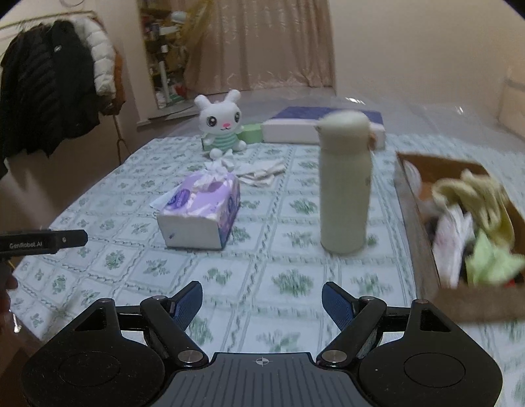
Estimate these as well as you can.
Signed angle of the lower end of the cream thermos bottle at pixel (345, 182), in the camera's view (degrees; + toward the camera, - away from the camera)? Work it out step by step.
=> Ends: lower (340, 255); upper (344, 111)
Axis, upper to lower (right, down, forward): [0.13, 0.86, 0.49]
Result: -28
